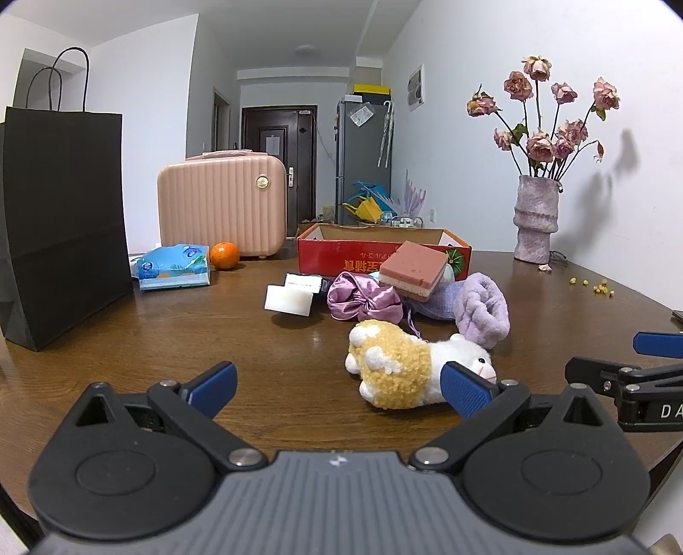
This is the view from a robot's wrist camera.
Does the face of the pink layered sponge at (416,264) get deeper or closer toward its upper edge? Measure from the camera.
Deeper
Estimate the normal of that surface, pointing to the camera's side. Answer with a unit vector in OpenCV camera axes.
x=0.06, y=-0.85, z=-0.53
